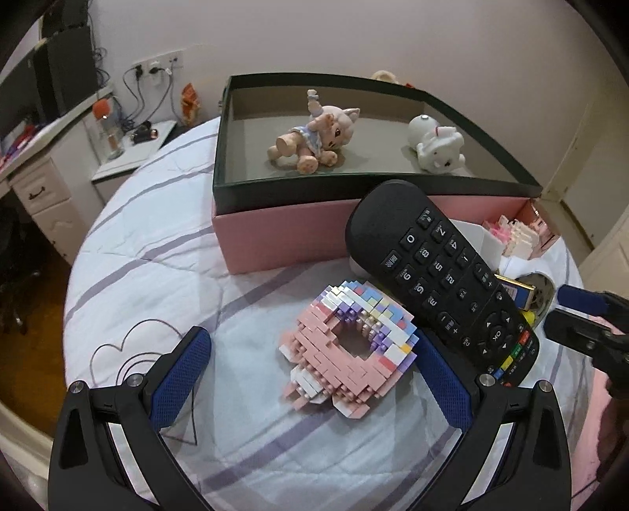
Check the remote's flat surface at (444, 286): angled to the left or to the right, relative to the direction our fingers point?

left

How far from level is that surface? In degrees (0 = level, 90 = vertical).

40 degrees

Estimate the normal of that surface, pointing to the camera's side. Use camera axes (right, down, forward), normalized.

x=-0.11, y=0.03, z=-0.99

